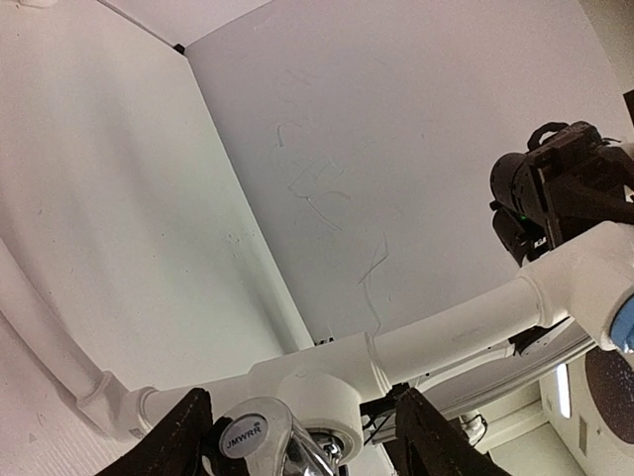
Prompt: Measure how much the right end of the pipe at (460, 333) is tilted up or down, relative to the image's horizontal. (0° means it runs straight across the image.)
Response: 23° up

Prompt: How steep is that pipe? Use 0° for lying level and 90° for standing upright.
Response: 86°

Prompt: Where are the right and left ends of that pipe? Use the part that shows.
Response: (537, 296) and (380, 364)

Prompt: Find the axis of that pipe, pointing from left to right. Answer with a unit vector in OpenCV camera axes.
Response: x=0.93, y=-0.36, z=-0.11

